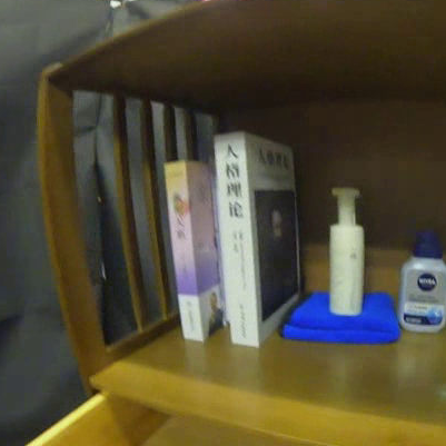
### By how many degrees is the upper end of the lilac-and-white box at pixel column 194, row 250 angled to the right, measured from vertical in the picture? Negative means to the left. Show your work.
Ends: upper column 186, row 160; lower column 204, row 340
Result: -6

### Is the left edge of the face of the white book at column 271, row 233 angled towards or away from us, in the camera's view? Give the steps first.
Normal (right, down, forward): [0.85, -0.06, -0.52]
Result: Towards

